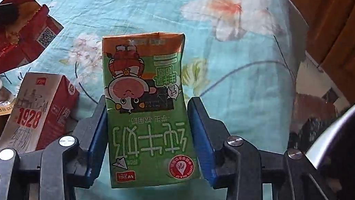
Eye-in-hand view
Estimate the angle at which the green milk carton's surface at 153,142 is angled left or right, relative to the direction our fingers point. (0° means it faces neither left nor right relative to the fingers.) 2 degrees right
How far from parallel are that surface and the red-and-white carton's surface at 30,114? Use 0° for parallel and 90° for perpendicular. 19 degrees
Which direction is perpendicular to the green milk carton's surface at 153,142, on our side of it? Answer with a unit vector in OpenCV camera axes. (0.16, -0.18, -0.97)
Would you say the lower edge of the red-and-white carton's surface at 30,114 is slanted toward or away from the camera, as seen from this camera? toward
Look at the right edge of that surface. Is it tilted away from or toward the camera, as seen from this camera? toward
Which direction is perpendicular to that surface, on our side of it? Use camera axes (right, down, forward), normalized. (-0.10, -0.38, -0.92)
